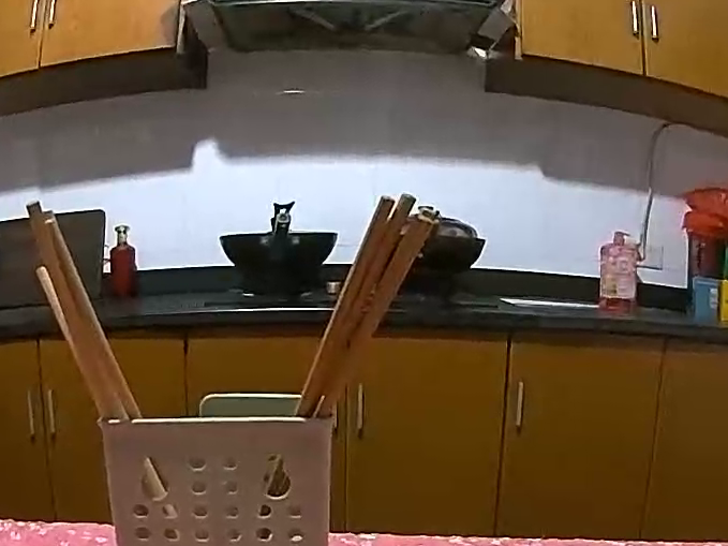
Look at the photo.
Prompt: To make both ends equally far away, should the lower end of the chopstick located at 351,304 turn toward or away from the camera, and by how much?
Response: turn it 19 deg toward the camera

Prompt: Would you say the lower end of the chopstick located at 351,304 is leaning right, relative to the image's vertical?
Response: no

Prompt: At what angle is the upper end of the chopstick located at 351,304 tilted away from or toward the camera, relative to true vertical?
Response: 16 deg toward

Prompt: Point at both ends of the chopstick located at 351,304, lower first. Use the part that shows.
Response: 303,418 and 401,191

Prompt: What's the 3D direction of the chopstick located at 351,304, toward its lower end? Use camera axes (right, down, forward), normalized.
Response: (-0.38, 0.89, 0.27)

